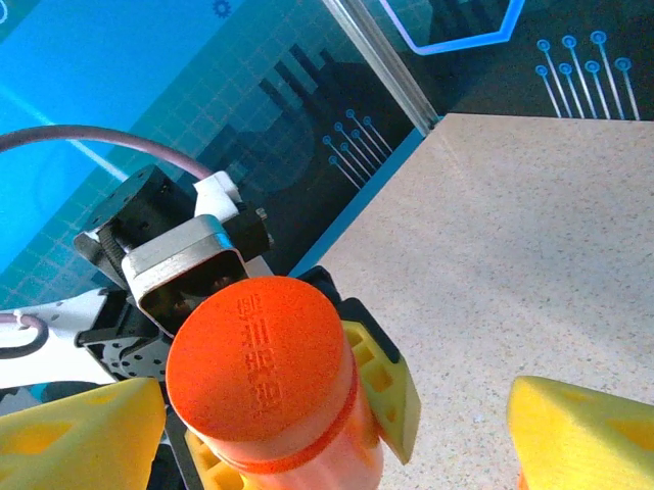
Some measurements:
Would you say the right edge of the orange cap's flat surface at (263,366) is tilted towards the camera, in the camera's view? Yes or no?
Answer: Yes.
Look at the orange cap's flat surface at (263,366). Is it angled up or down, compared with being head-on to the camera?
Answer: Up.
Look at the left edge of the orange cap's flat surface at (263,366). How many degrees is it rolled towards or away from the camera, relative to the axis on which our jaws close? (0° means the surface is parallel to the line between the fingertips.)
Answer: 4° away from the camera.
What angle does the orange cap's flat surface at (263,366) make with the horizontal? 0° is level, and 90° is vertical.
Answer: 36°.
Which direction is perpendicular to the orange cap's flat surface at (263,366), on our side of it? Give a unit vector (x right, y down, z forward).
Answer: (-0.09, -0.64, -0.76)
